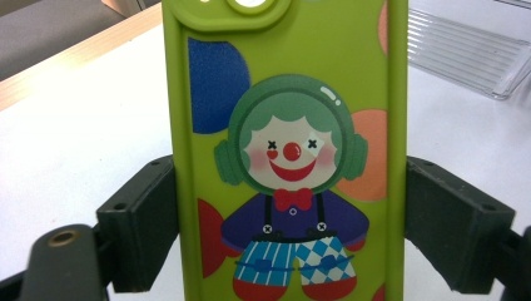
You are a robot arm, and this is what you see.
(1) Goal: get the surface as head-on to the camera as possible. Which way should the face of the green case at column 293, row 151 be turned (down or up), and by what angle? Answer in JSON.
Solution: {"turn": "up", "degrees": 7}
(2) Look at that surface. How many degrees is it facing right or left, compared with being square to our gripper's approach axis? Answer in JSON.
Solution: {"direction": "right", "degrees": 1}
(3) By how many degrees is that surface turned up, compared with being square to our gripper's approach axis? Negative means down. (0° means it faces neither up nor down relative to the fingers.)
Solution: 11
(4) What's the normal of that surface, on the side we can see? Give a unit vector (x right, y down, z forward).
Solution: [0.02, 0.13, -0.99]
